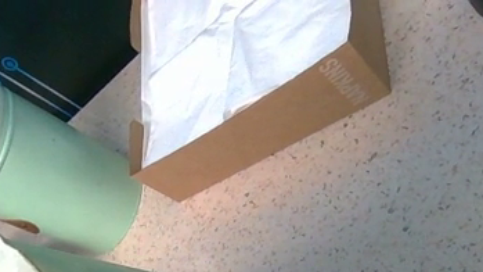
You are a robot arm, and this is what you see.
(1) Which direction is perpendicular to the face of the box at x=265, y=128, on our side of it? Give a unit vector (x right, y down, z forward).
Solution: (0.04, 0.79, -0.61)
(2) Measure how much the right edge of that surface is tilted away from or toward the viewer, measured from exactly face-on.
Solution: Away by 5°.
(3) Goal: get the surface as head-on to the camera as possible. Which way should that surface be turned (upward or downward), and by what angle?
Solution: Turn it up by 52°.
